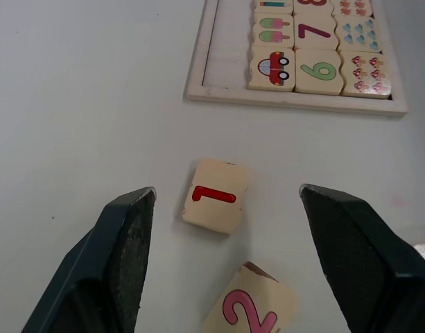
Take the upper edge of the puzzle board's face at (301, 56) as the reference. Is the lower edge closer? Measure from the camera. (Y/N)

Y

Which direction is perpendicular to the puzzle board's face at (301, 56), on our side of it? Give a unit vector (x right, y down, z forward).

[-0.01, -0.46, -0.89]

